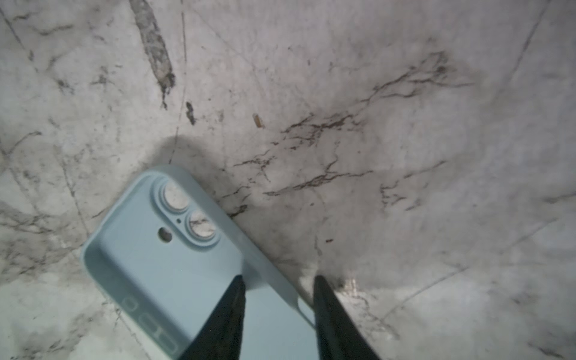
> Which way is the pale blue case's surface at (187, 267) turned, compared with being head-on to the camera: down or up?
down
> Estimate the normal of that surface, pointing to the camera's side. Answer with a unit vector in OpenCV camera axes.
[-0.06, 0.23, -0.97]
